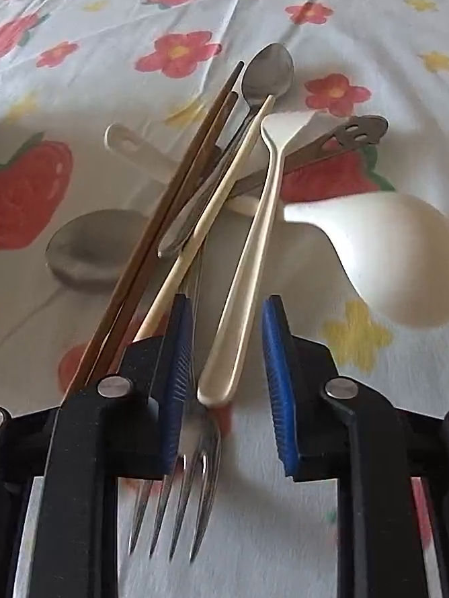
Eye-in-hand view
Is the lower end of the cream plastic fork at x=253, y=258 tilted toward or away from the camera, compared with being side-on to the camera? Toward the camera.
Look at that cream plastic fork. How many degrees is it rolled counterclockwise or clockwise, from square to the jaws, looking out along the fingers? Clockwise by 18°.
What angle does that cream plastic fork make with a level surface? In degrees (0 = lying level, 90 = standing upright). 12°.
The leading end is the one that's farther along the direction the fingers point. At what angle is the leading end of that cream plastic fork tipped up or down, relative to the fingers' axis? Up by 54°.
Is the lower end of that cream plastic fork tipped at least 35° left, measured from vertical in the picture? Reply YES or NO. NO
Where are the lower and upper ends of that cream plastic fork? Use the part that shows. x=213, y=408 and x=289, y=106
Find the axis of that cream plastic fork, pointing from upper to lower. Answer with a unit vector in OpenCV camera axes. x=-0.25, y=0.96, z=-0.14
